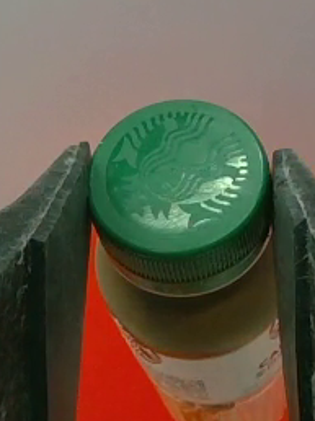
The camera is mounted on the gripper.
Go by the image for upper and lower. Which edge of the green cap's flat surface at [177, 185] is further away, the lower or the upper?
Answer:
Upper.
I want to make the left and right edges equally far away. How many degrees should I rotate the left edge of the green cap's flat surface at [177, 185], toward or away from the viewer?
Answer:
Turn it 7° toward the viewer.
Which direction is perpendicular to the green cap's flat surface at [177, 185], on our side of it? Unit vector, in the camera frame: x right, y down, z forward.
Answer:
[-0.13, -0.49, -0.86]
